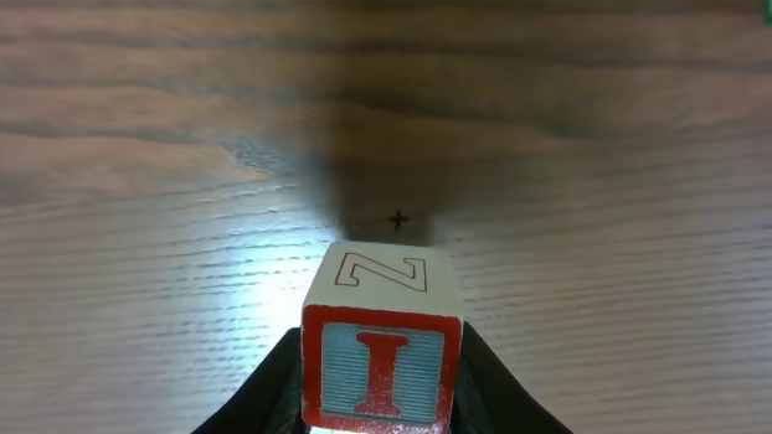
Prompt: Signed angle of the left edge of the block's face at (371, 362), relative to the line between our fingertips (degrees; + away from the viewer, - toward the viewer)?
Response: 3

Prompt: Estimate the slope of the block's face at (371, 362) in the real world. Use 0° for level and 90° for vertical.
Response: 3°

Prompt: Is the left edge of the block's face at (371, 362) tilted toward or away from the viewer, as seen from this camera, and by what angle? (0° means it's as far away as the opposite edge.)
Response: away from the viewer by 3°

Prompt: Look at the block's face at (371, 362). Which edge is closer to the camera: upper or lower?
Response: the upper edge

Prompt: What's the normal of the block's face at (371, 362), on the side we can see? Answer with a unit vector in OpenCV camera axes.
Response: [-0.02, 0.26, -0.97]

